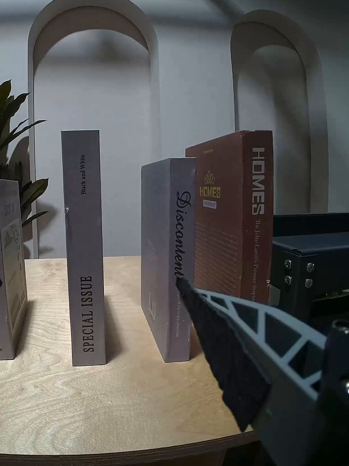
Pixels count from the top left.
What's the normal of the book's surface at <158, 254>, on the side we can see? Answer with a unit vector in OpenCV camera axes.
x=-0.94, y=0.05, z=-0.33
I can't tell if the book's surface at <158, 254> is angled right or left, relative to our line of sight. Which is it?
Left.
